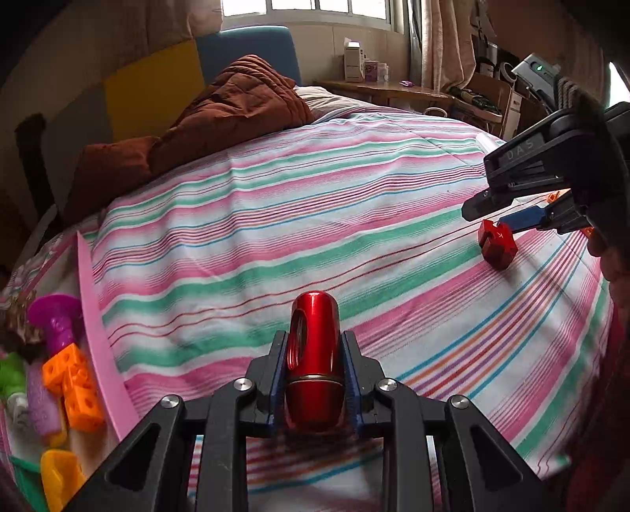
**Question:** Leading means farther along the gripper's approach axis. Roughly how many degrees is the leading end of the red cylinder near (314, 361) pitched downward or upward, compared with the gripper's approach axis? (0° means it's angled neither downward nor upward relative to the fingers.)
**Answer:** 29 degrees upward

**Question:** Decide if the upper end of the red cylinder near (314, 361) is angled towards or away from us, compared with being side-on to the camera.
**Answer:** away from us

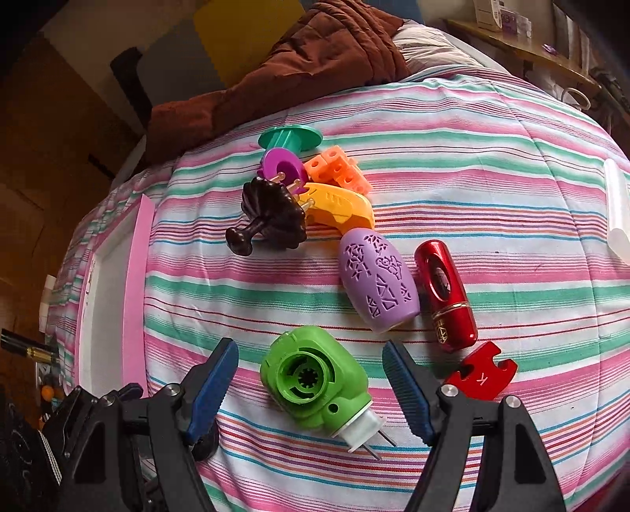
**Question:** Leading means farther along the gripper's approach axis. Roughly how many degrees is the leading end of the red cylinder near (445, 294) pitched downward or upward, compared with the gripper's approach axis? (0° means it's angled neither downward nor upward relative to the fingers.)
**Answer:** 48 degrees upward

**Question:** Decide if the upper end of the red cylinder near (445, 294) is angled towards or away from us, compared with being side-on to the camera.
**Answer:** away from us

